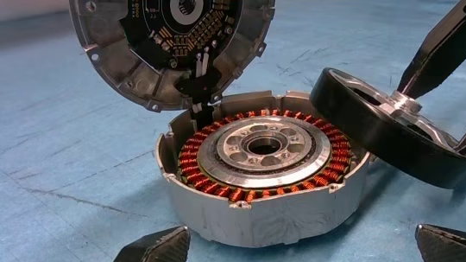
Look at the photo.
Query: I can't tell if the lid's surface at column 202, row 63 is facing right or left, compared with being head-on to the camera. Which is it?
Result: Right.
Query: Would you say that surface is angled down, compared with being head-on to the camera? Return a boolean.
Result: True
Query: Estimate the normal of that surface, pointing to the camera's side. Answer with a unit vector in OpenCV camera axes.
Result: x=0.57, y=0.39, z=-0.72
